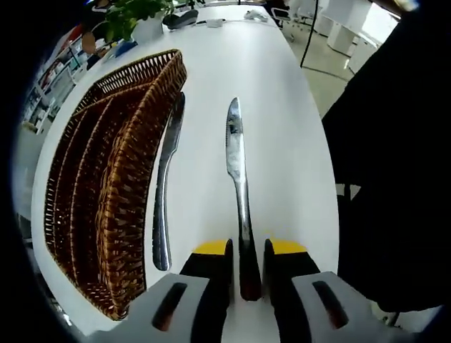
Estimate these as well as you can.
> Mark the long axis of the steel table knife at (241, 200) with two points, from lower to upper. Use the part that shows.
(253, 300) and (231, 98)
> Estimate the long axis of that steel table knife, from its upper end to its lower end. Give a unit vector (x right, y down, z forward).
(0.07, 0.92, -0.38)
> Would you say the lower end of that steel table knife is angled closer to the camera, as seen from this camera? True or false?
True
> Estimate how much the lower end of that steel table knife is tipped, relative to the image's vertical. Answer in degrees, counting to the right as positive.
6
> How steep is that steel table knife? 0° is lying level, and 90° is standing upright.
1 deg
